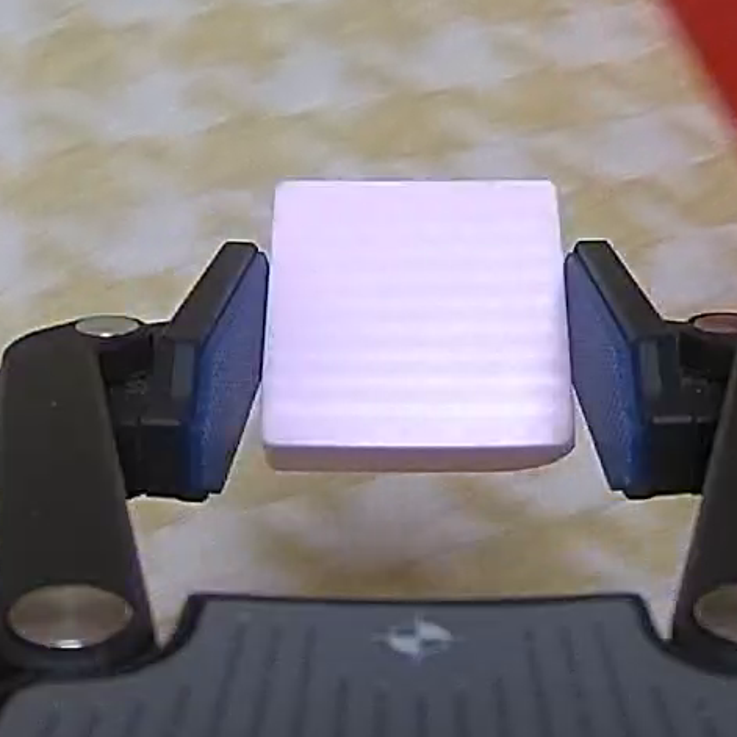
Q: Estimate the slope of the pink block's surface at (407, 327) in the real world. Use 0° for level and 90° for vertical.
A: 14°
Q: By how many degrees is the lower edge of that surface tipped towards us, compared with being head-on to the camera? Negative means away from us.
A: 22
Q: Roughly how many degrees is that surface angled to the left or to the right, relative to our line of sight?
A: 4° left
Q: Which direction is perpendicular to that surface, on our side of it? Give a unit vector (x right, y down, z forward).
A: [-0.09, -0.35, -0.93]
